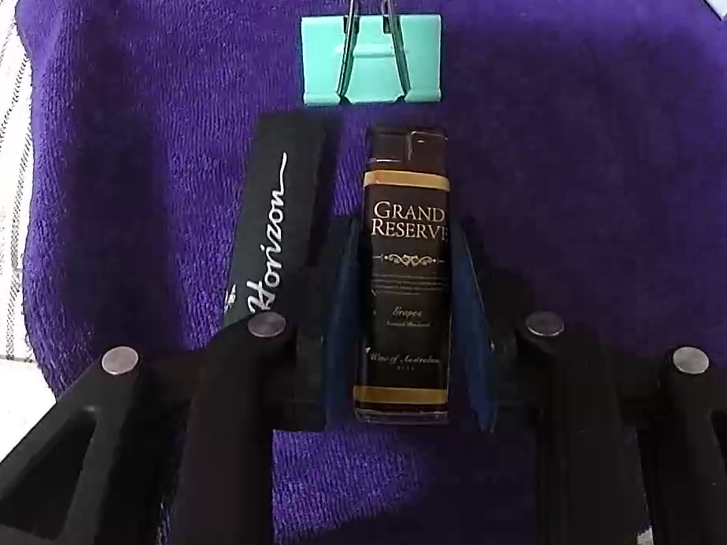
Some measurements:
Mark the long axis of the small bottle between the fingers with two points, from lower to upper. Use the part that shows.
405,423 and 409,129
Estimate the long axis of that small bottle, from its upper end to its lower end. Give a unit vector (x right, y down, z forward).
x=-0.04, y=0.99, z=-0.10
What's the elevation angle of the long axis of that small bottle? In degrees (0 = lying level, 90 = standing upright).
3°
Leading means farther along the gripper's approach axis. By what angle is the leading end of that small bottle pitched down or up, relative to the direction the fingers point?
49° up
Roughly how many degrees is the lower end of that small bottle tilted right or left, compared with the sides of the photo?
1° left
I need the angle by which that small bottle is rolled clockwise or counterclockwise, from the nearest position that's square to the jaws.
1° clockwise
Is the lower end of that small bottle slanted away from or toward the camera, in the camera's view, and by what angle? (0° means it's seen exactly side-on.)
6° toward the camera
